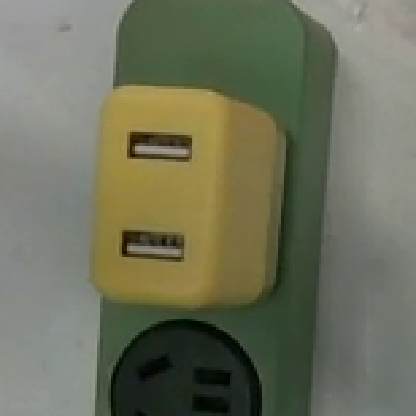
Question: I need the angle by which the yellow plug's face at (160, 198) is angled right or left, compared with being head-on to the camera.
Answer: Left by 22°.

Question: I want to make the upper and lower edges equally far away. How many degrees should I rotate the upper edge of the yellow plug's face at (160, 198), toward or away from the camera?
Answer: Turn it toward the camera by 3°.

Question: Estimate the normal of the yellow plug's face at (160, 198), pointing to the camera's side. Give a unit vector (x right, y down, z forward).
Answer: x=-0.34, y=-0.04, z=-0.94

